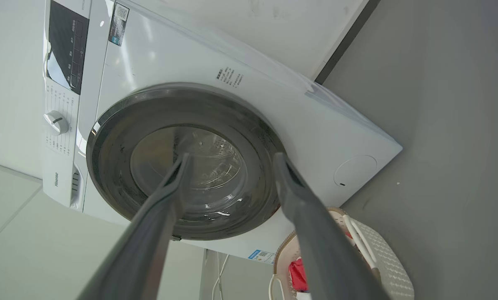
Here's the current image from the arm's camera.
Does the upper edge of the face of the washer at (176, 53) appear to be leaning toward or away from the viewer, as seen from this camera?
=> Toward.
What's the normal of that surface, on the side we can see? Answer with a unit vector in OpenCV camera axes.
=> x=0.07, y=0.56, z=-0.82
